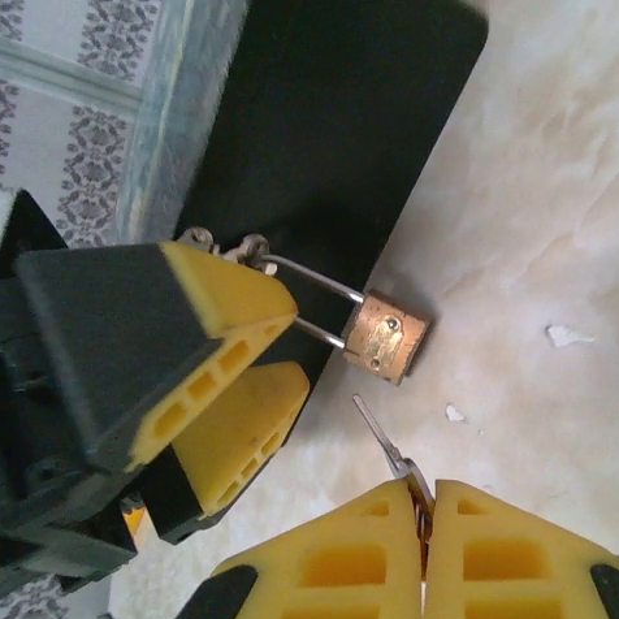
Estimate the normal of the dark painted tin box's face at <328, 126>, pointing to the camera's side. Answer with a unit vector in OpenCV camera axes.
x=0.32, y=0.59, z=-0.74
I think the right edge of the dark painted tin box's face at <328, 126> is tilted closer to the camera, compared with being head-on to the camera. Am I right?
nope
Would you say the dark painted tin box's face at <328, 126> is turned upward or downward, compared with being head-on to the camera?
down
